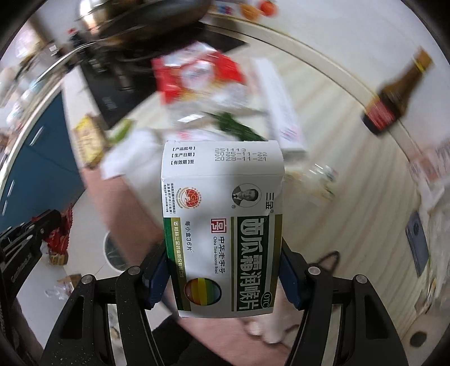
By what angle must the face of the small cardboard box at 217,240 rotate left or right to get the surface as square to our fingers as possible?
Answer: turn it left by 1°
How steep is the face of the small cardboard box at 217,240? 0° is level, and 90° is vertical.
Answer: 17°
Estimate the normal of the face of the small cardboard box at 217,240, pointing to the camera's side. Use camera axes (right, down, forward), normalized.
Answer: (0.02, -0.01, -1.00)
